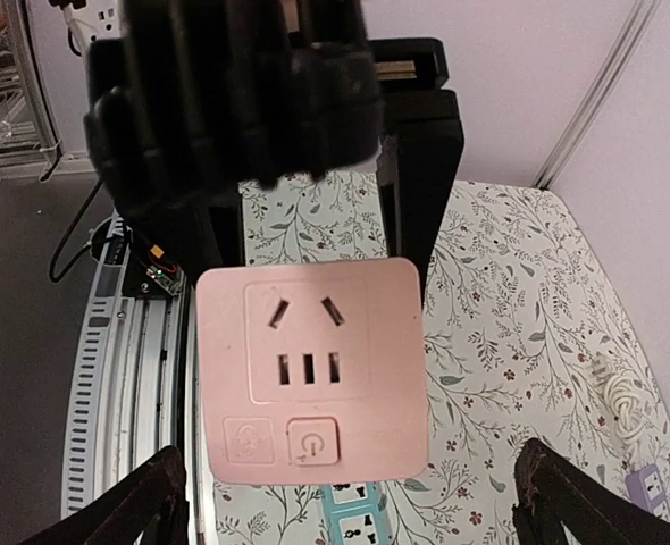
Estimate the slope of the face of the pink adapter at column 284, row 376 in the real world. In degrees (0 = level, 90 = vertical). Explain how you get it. Normal (right, down, forward): [-0.03, -0.17, -0.99]
Up: [0.16, -0.59, -0.79]
Result: 29 degrees
